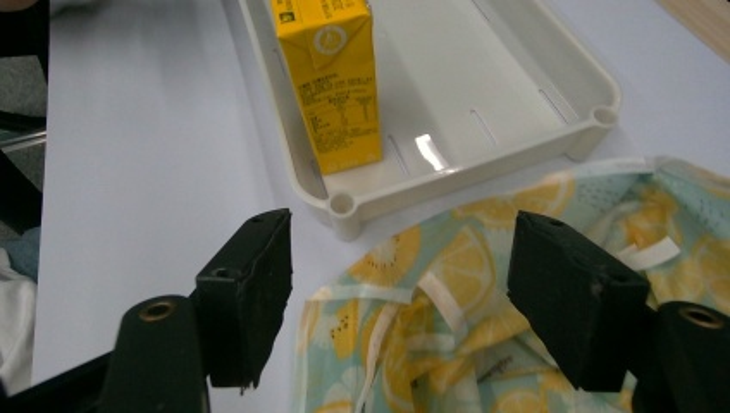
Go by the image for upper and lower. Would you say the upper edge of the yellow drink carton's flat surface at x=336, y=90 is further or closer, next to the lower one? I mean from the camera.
Closer

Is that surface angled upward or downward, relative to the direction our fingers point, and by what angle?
42 deg downward

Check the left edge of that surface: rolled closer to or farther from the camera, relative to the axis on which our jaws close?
Closer to the camera

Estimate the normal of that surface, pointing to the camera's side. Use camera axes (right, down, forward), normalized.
x=0.25, y=0.83, z=-0.49

